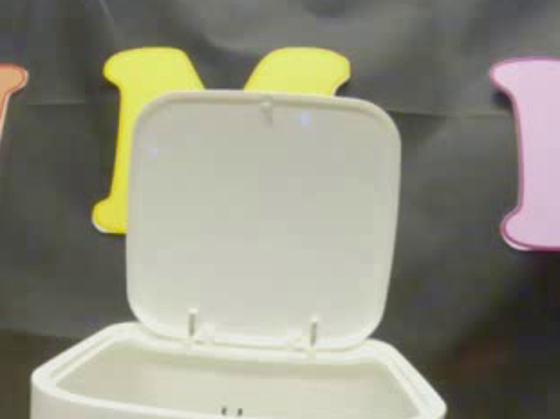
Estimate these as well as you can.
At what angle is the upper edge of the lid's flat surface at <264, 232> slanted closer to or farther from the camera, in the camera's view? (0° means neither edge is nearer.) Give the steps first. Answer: Normal (right, down, forward): x=-0.08, y=0.02, z=-1.00
Result: 4° closer to the camera
